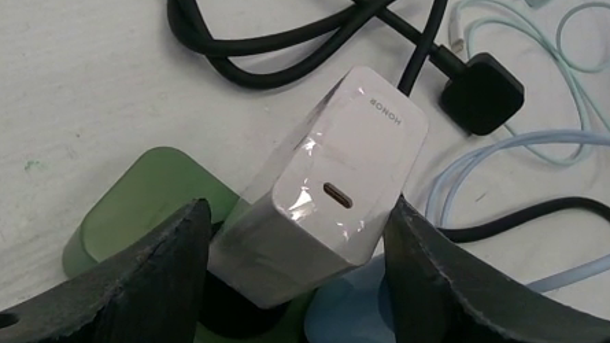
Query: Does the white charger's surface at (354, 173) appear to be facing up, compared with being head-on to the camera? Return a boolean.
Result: true
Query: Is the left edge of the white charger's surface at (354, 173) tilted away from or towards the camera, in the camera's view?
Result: towards the camera
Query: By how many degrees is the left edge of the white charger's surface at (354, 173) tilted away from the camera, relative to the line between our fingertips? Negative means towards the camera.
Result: -25
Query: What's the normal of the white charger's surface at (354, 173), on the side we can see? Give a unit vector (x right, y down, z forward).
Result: [0.41, -0.39, -0.83]
